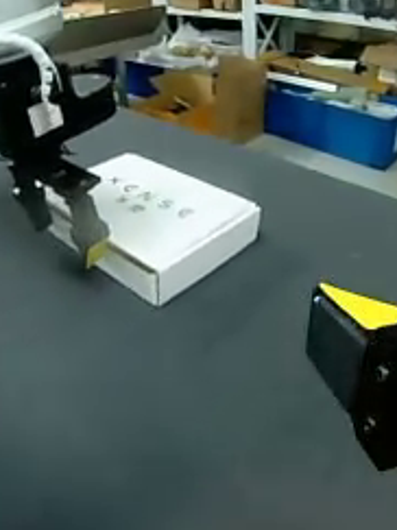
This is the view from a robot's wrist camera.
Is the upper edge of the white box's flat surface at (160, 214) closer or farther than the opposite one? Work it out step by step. Normal (right, down, forward): x=-0.03, y=-0.79, z=-0.61
Result: farther
